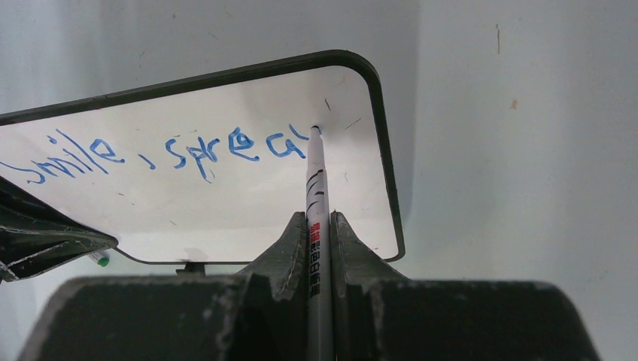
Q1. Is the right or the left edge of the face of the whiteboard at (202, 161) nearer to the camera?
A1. the right edge

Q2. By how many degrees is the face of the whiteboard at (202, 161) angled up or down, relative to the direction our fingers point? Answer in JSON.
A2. {"direction": "down", "degrees": 2}

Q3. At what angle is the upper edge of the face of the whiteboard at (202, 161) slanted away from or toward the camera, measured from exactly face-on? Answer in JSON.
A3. {"direction": "toward", "degrees": 53}

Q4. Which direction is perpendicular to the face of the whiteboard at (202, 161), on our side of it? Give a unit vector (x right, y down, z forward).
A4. [-0.10, 0.79, -0.60]

